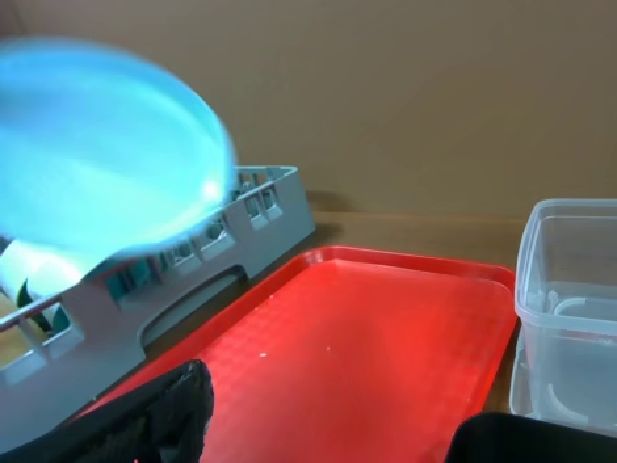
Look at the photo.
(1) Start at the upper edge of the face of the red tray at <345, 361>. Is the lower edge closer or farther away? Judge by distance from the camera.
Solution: closer
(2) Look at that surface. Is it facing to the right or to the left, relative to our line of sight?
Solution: left
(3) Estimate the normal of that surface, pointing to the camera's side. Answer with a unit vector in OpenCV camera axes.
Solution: [-0.22, -0.90, -0.38]
